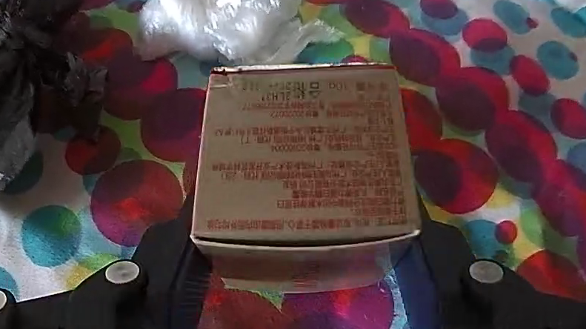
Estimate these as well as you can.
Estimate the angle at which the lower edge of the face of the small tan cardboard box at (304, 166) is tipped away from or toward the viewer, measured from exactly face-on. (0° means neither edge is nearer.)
22 degrees toward the viewer.
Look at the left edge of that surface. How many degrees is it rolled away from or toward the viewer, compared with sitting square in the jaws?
1 degree away from the viewer.
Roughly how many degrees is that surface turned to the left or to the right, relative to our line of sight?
1 degree to the left.
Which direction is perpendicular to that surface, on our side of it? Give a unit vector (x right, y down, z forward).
[-0.04, -0.39, -0.92]
